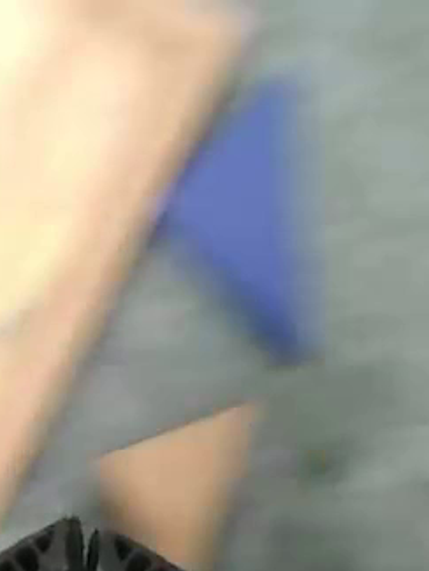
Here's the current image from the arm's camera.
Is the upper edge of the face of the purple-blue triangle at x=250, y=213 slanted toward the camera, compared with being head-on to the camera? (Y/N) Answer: N
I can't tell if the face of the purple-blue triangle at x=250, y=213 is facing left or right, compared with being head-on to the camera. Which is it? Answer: right
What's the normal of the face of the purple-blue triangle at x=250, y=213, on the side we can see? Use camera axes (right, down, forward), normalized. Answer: (0.41, -0.31, -0.86)
